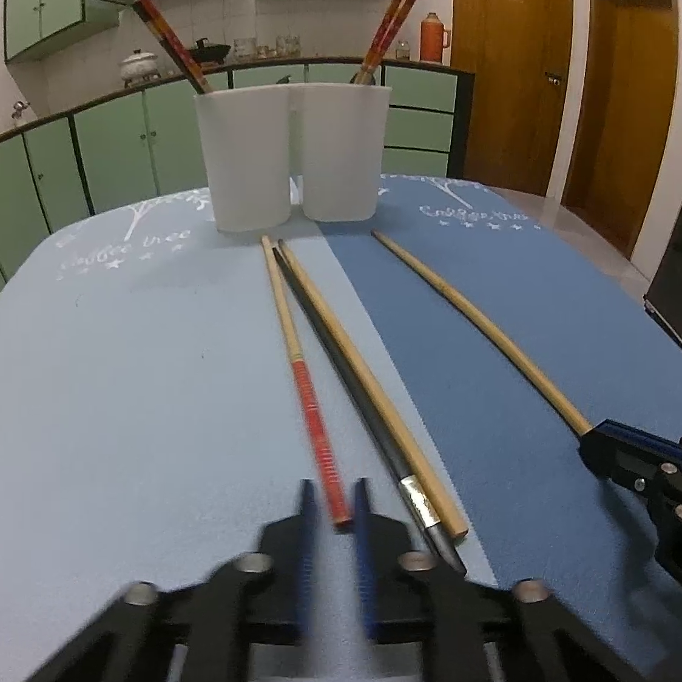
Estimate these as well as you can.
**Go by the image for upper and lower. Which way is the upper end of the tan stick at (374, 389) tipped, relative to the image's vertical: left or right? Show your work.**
Ends: upper (280, 245); lower (462, 537)
Result: Left

